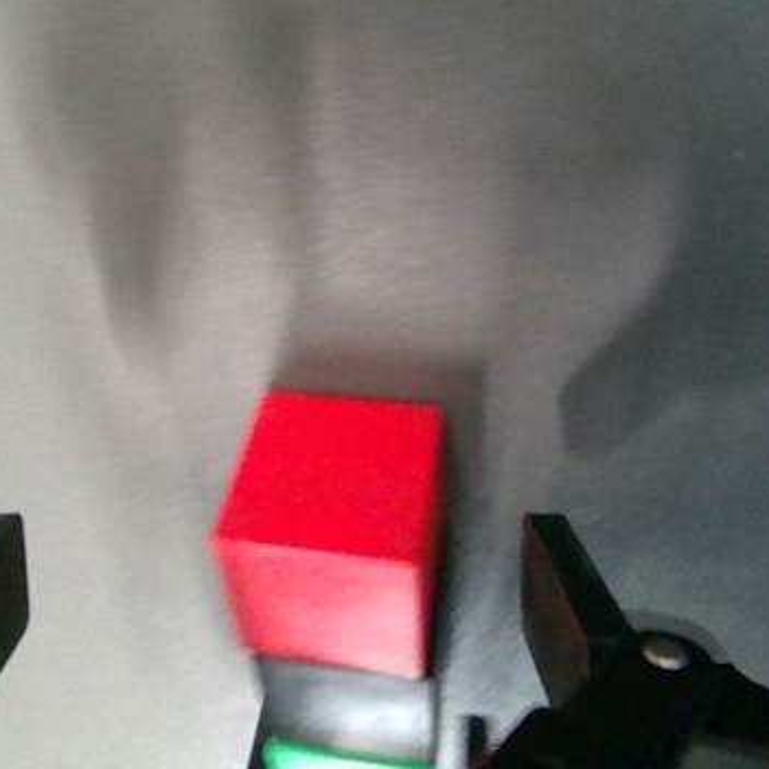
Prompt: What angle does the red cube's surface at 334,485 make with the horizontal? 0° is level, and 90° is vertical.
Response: 88°.

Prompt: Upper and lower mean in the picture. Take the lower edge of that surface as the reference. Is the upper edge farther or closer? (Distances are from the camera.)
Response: Farther.

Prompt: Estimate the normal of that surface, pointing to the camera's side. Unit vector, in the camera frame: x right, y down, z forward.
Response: [0.00, -0.72, -0.69]

